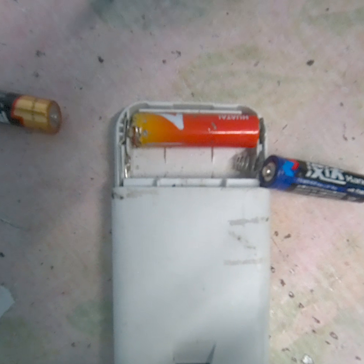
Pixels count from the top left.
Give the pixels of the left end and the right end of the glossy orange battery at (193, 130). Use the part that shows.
(127, 130) and (260, 131)

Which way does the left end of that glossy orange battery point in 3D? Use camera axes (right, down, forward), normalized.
(-1.00, 0.01, -0.01)

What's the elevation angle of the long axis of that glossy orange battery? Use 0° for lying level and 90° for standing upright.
1°

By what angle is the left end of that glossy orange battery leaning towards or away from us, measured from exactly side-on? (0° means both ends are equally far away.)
4° towards

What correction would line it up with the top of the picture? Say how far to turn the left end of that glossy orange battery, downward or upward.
0°

